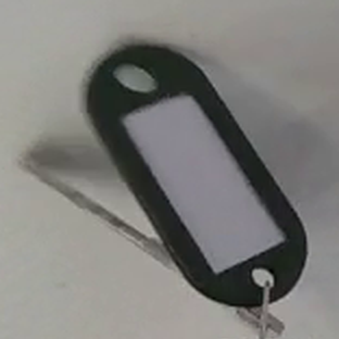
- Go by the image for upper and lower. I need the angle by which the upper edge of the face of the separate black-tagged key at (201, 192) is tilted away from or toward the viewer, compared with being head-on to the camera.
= 5 degrees away
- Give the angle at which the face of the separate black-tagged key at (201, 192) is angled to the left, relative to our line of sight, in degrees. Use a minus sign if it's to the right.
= -5
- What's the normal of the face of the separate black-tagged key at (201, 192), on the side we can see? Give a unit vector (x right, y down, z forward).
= [0.06, -0.12, -0.99]
